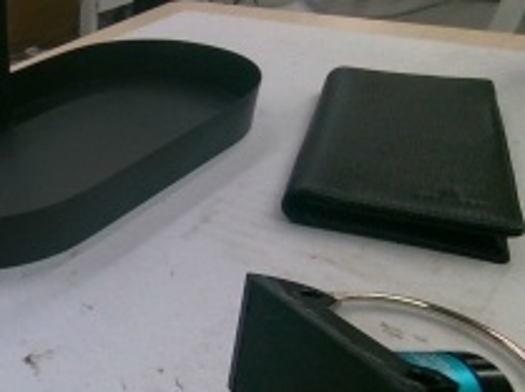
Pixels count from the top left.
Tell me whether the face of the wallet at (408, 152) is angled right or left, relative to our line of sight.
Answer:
Right.
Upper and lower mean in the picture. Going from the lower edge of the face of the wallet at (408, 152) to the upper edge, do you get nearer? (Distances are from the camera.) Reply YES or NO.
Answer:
NO
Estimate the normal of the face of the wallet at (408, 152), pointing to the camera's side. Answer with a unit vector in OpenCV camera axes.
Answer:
x=0.19, y=-0.85, z=-0.49
